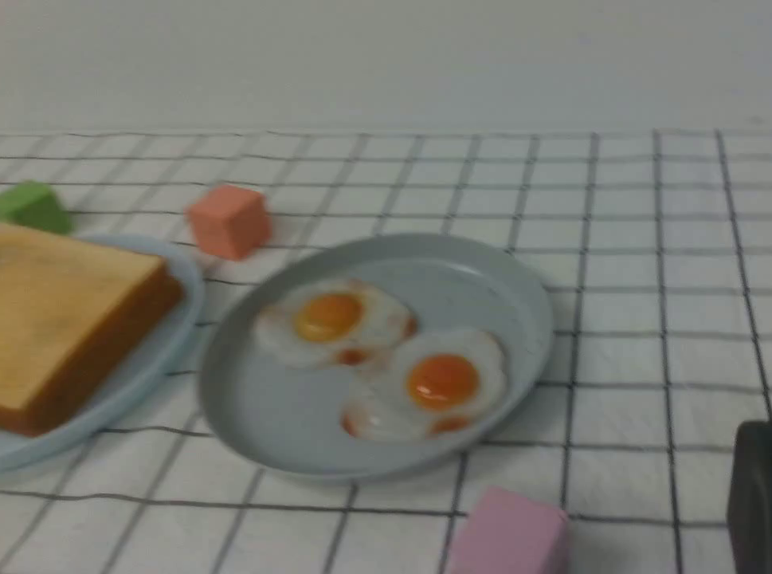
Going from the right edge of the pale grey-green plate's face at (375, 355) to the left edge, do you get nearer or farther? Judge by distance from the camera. Farther
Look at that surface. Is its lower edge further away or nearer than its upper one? Nearer
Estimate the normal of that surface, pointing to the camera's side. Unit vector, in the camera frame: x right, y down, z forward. (-0.21, -0.73, -0.65)
